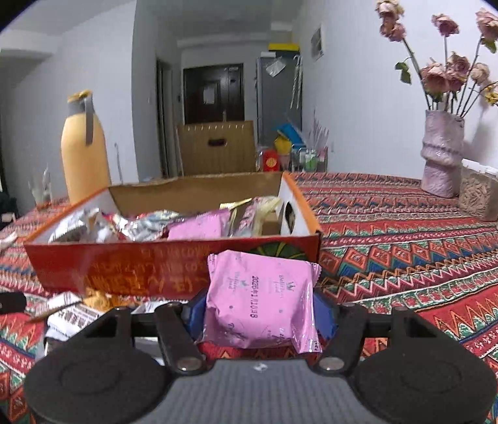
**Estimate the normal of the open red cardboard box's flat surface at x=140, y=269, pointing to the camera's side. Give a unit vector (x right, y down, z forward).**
[0.00, 0.43, -0.90]

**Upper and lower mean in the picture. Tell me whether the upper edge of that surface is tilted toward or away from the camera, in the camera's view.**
Toward the camera.

